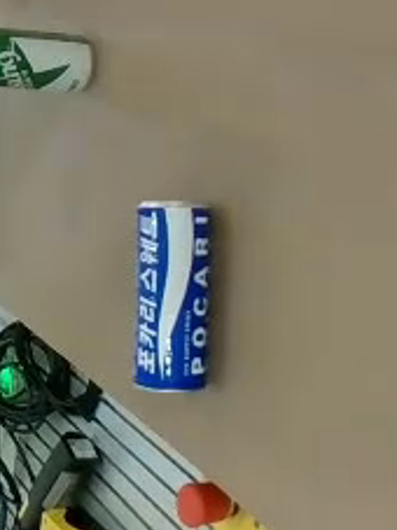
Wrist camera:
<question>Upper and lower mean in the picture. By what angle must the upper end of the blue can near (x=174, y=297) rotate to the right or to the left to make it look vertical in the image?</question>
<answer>Turn it to the left by 3°</answer>
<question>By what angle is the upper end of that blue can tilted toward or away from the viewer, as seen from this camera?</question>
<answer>Toward the viewer by 5°</answer>
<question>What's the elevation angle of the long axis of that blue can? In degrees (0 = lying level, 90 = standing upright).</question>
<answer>2°</answer>
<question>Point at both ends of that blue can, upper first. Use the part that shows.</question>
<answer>(x=178, y=202) and (x=167, y=391)</answer>
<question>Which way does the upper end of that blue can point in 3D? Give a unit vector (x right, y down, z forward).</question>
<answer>x=0.05, y=-1.00, z=-0.04</answer>
